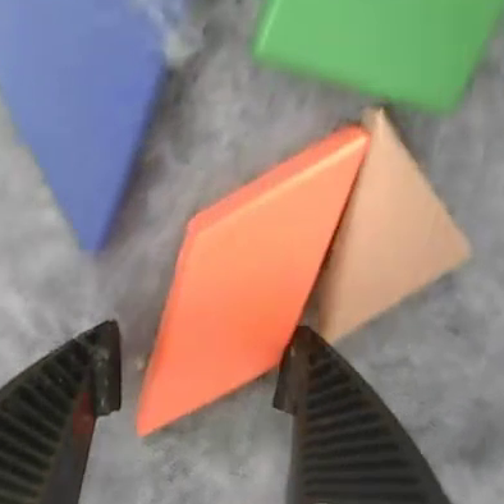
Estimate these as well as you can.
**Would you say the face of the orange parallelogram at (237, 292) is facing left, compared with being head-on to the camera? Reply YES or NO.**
NO

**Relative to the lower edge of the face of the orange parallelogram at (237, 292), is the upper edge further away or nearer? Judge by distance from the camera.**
nearer

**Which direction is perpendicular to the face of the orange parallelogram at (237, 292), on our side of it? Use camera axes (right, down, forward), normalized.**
[0.22, 0.44, -0.87]

